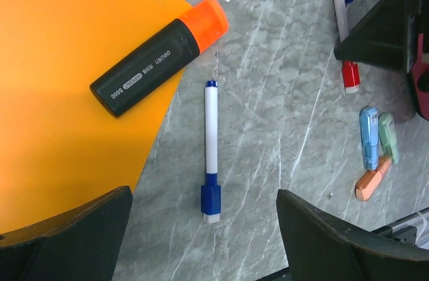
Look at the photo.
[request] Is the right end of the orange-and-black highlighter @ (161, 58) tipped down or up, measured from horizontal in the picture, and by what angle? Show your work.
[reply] Ends: right (222, 9); left (103, 105)
Result: 39 degrees up
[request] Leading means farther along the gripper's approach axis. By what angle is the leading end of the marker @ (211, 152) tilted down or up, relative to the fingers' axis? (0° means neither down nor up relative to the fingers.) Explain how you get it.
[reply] Ends: upper (212, 80); lower (210, 222)
Axis, lower to upper (right, down, forward): x=0.01, y=-1.00, z=-0.03
Fingers: x=0.01, y=-0.72, z=0.70
Result: 46 degrees up
